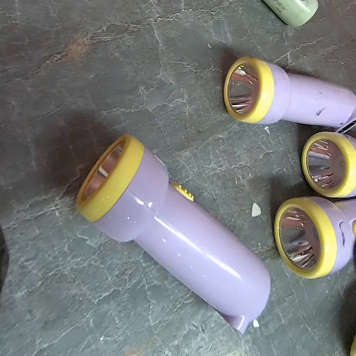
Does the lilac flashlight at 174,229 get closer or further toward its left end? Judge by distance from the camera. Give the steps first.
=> Ends: left 97,161; right 264,308
Axis, right to left (right, down, forward): [-0.69, -0.57, -0.44]
Result: Closer.
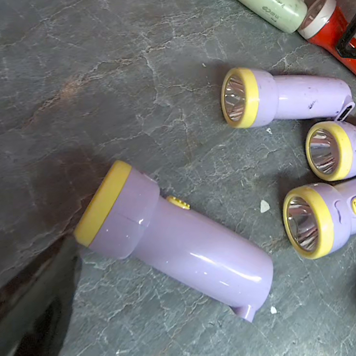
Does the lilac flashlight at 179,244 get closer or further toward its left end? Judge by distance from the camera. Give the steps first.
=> Ends: left 91,199; right 269,290
Axis, right to left (right, down, forward): [-0.86, -0.46, -0.22]
Result: Closer.
